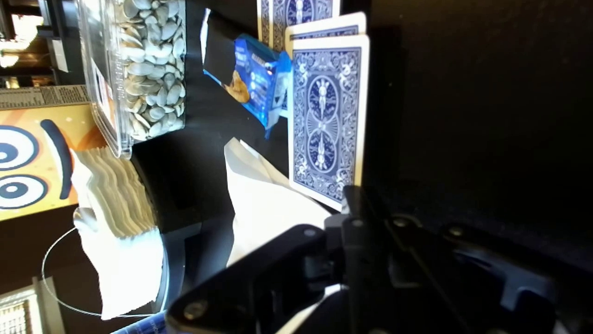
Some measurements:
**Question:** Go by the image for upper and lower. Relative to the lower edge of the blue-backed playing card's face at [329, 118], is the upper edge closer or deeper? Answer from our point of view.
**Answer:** closer

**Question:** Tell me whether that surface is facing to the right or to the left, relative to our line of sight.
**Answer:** left

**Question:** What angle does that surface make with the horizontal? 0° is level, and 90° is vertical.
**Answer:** 0 degrees

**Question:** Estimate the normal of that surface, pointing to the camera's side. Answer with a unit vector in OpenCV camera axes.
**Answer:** x=-0.77, y=0.20, z=-0.61

